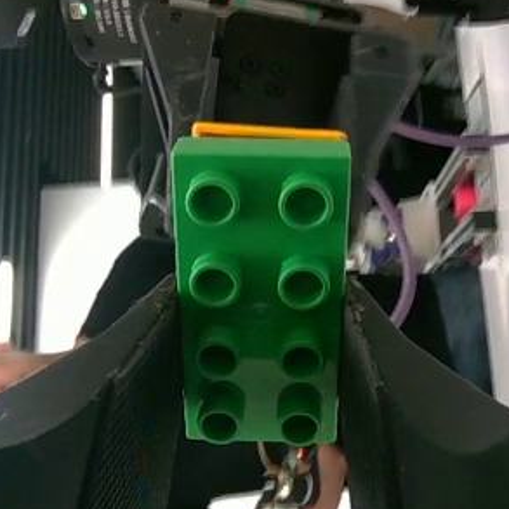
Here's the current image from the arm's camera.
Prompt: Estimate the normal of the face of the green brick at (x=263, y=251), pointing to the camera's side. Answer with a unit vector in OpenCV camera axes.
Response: (-0.10, 0.42, -0.90)

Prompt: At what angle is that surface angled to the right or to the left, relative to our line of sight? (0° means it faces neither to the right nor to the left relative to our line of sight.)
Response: Left by 6 degrees.

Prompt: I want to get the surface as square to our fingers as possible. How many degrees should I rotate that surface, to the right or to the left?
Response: Turn it right by 3 degrees.

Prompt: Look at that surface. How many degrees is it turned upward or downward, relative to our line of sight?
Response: Down by 24 degrees.

